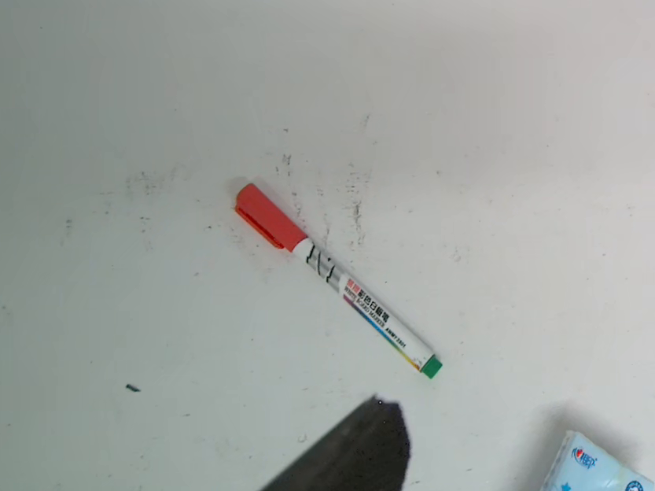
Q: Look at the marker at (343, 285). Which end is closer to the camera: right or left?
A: the right end
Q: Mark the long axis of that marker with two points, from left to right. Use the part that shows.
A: (238, 191) and (439, 370)
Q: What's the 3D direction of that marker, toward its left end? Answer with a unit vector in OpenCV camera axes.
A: [-0.69, -0.67, 0.28]
